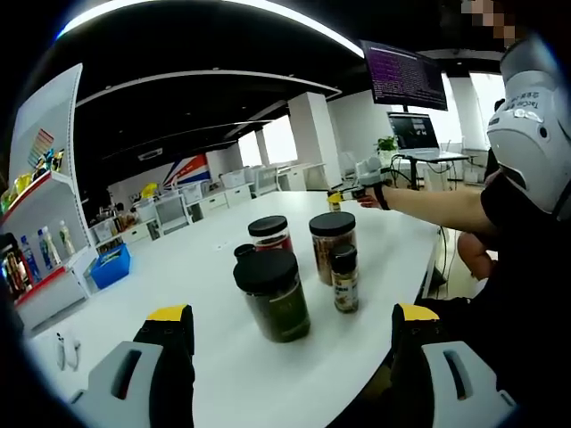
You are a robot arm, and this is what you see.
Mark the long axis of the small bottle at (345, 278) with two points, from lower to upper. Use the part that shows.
(346, 313) and (343, 244)
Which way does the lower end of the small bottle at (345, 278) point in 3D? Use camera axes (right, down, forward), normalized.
(0.17, 0.96, 0.23)
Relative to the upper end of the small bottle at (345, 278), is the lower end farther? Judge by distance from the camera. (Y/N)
Y
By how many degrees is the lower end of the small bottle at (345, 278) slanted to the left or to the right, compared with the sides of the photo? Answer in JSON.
{"direction": "right", "degrees": 2}
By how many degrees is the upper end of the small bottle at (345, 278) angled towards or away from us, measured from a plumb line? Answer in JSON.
{"direction": "away", "degrees": 4}
